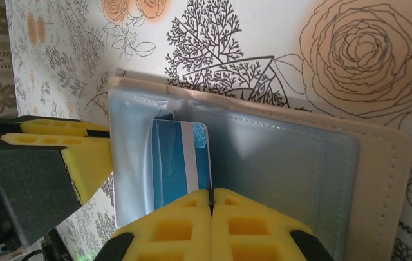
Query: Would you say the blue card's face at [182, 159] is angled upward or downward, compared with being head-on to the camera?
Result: Down
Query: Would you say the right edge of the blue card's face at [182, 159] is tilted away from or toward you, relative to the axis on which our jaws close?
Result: Toward
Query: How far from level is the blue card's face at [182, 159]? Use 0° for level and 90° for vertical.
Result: 15 deg
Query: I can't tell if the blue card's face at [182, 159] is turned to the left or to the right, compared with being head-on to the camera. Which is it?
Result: Left
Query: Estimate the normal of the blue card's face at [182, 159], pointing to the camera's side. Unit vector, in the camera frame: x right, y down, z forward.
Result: (-0.51, 0.11, -0.85)
